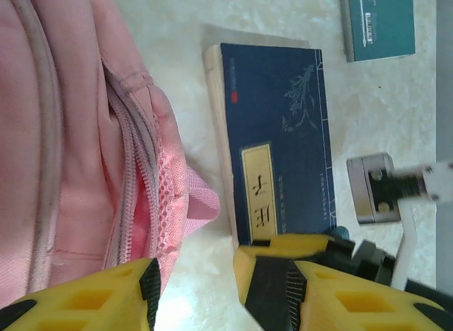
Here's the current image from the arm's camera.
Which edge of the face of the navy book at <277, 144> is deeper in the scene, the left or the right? the right edge
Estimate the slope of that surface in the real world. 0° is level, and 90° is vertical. 0 deg
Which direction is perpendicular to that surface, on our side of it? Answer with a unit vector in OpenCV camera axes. x=0.58, y=0.04, z=-0.81
